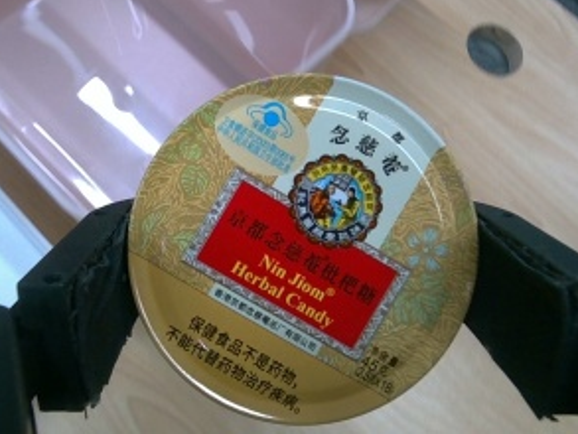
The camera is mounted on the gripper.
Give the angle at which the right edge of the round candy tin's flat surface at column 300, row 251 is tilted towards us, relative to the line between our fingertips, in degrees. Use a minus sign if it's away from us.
-1
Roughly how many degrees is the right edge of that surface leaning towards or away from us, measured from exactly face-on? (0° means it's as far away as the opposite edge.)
Away by 7°
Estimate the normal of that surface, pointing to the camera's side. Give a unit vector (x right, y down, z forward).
x=0.10, y=0.04, z=-0.99
